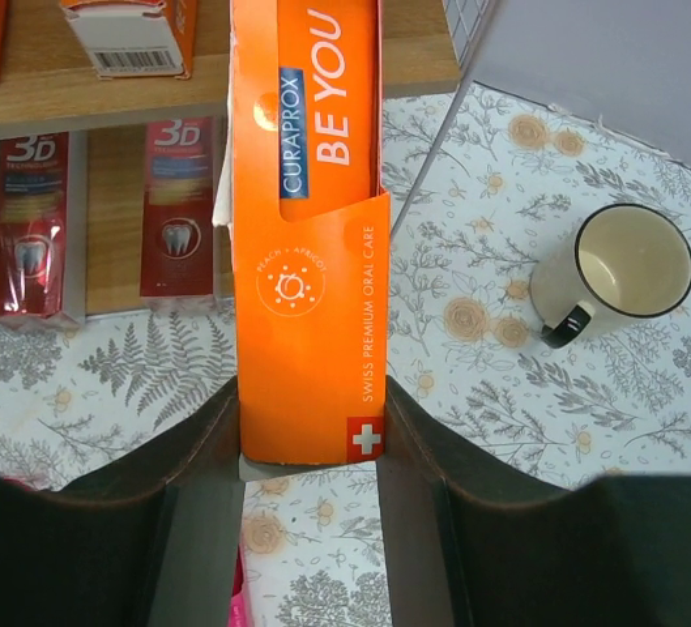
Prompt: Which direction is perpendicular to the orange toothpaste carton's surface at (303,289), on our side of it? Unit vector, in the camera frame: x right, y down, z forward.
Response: (0.10, 0.04, -0.99)

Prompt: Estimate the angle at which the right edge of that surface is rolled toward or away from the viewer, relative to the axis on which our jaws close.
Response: 3 degrees away from the viewer

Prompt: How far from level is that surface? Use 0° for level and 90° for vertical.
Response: 17 degrees

